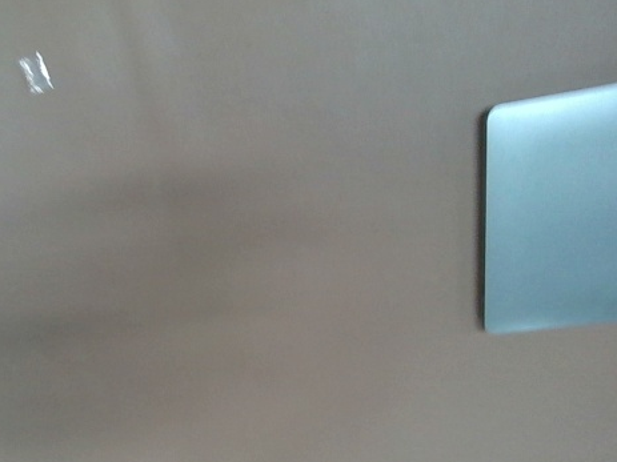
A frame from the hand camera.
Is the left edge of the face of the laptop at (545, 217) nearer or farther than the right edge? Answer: nearer
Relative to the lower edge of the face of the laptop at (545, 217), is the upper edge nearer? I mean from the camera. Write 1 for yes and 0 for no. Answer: 1
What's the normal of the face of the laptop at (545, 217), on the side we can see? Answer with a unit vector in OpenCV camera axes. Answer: x=0.09, y=0.25, z=-0.96
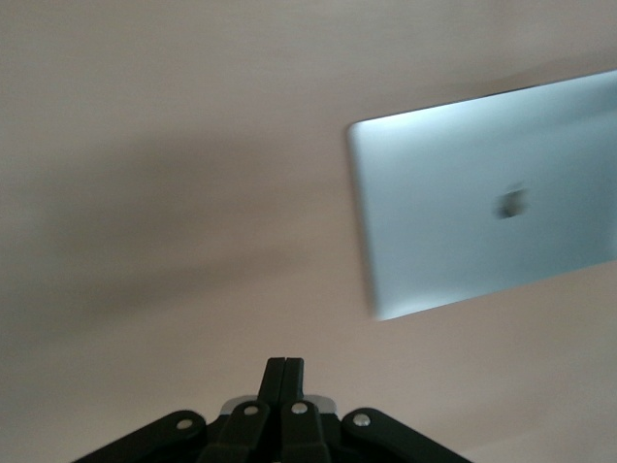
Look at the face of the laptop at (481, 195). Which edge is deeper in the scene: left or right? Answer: the right edge
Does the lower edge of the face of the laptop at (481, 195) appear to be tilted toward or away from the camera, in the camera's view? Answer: away from the camera
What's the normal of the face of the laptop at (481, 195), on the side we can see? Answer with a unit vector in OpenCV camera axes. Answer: x=0.17, y=0.36, z=-0.92
